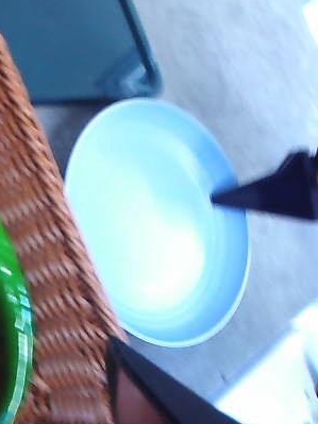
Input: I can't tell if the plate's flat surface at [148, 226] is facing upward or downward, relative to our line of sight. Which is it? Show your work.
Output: Normal (right, down, forward): x=0.74, y=-0.34, z=-0.58
Result: Up
